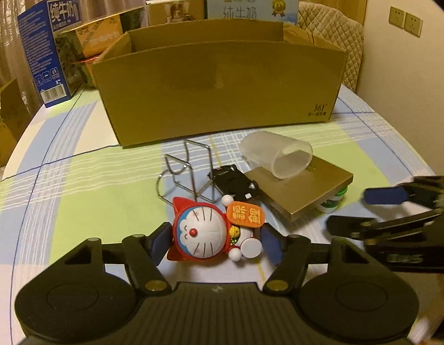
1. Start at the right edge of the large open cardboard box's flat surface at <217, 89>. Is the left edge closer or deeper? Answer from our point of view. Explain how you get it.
Normal (right, down, forward): x=0.21, y=0.76, z=-0.62
Result: Closer.
